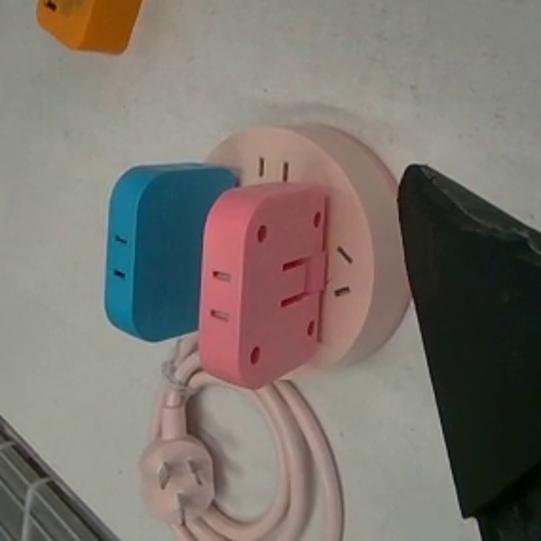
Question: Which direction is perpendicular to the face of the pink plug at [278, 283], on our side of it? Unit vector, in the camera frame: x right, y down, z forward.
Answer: (0.82, 0.20, -0.54)

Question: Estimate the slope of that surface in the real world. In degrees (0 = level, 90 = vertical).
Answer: 84°

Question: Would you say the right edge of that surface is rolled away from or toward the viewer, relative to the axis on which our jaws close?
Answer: away

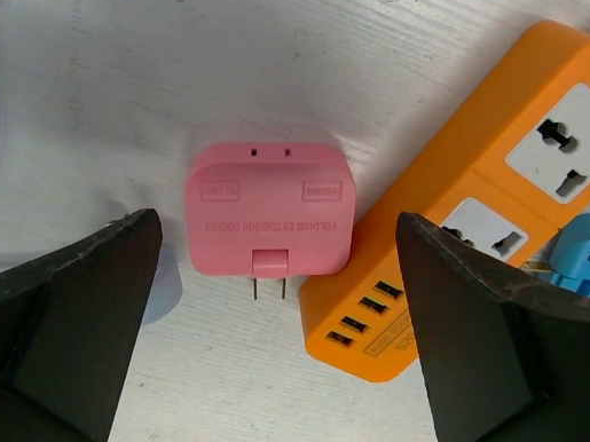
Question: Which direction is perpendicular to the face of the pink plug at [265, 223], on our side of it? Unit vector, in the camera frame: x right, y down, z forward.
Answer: (0.04, 0.55, -0.84)

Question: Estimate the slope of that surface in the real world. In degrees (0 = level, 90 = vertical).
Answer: 1°

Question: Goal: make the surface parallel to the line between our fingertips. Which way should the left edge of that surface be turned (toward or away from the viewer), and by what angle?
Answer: turn it away from the viewer by 2°

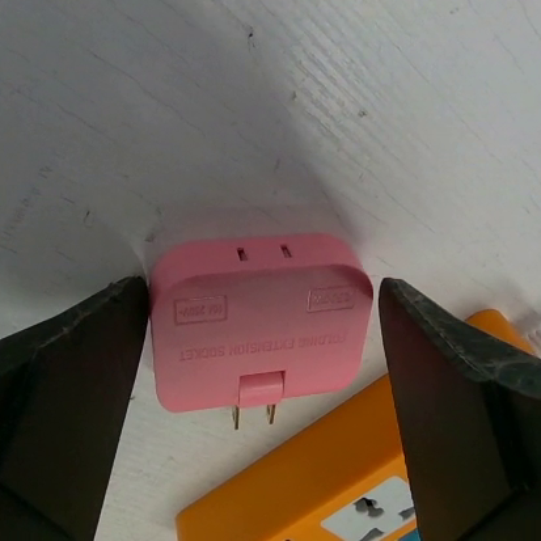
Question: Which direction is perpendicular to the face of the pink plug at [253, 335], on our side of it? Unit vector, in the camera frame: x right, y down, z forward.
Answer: (0.21, 0.51, -0.83)

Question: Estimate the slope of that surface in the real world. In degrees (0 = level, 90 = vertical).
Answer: 3°

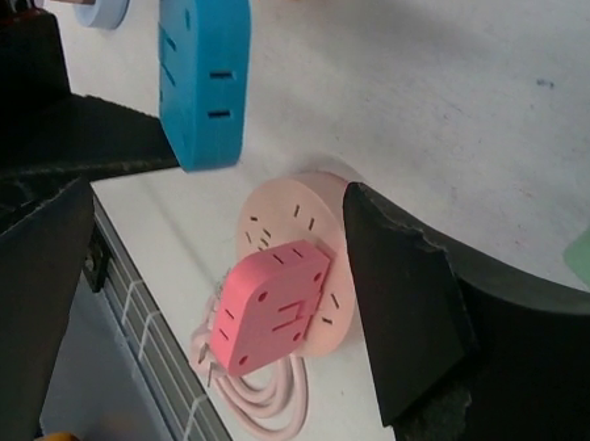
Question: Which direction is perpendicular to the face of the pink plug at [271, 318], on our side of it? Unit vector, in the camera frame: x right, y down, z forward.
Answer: (0.66, 0.52, -0.55)

